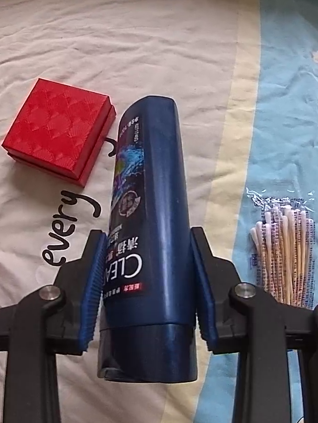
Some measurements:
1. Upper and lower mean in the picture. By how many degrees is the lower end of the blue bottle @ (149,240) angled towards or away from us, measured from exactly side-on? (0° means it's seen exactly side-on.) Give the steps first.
Ends: lower (151,383); upper (146,95)
Axis, upper to lower (right, down, forward): [0.04, 0.86, -0.51]
Result: 33° towards us.
